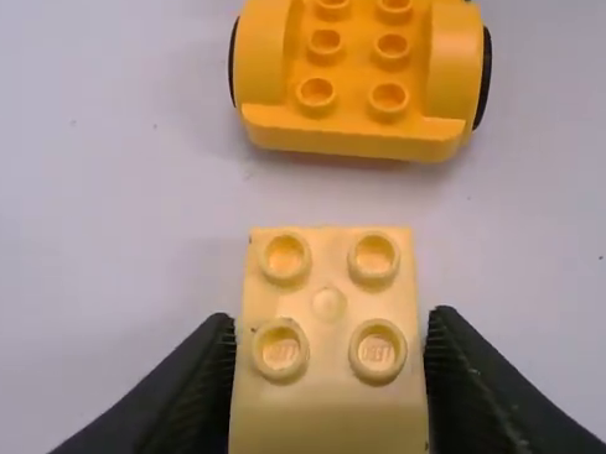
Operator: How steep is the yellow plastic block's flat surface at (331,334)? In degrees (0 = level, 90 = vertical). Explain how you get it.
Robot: Normal (right, down, forward): [-0.08, -0.38, -0.92]
Up: [-0.07, -0.41, -0.91]
Result: 2°
